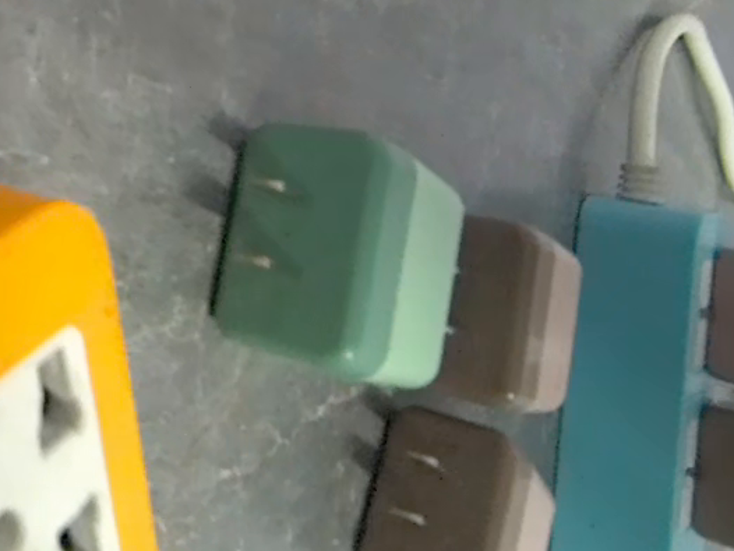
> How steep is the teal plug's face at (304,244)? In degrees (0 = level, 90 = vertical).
86°
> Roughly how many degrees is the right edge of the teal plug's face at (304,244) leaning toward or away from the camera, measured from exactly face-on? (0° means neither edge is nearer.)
19° toward
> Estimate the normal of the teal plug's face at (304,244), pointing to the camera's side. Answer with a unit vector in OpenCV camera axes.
[-0.29, -0.09, -0.95]
